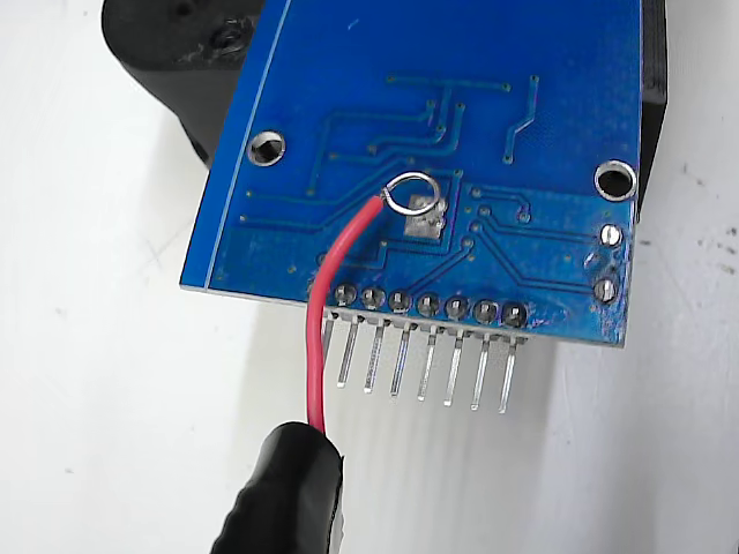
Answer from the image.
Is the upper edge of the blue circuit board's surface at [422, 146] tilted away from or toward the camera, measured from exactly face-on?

Away.

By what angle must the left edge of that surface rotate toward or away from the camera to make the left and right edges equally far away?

Turn it 8° toward the camera.

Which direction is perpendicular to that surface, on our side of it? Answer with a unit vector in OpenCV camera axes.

[-0.18, -0.31, -0.93]

